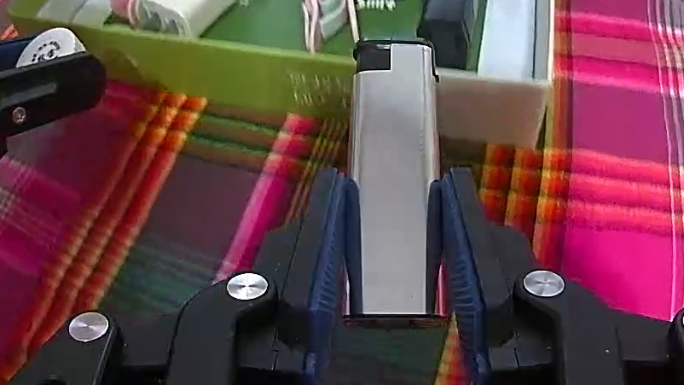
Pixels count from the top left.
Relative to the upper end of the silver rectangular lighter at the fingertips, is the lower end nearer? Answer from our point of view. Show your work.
Ends: lower 396,316; upper 393,40
Axis, upper to lower (right, down, forward): [-0.03, 0.94, -0.33]
Result: Yes.
